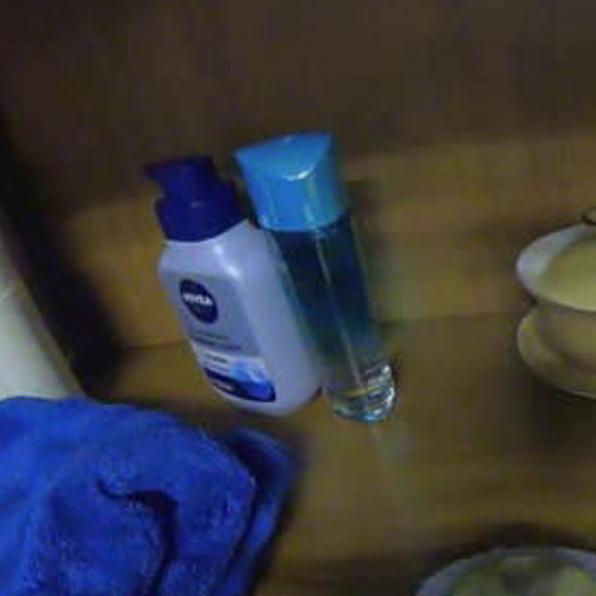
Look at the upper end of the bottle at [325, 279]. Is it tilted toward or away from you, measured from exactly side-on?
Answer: toward
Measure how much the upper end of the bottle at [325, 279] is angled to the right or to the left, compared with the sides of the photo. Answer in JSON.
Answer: {"direction": "left", "degrees": 17}
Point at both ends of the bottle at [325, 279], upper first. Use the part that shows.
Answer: [283, 137] and [371, 420]
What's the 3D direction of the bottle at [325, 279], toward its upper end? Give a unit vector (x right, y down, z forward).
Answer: [-0.26, -0.83, -0.49]
